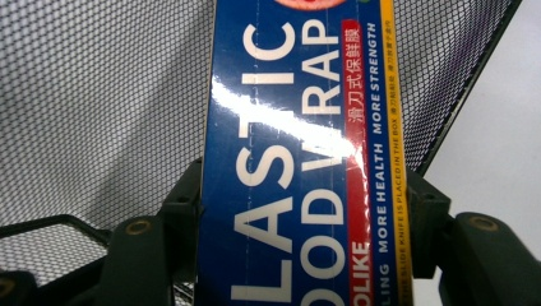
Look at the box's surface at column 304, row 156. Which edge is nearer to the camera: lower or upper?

Lower.

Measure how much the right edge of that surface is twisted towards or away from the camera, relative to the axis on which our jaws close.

Towards by 6 degrees.

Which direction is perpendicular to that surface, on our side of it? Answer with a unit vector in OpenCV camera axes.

(-0.10, -0.18, -0.98)

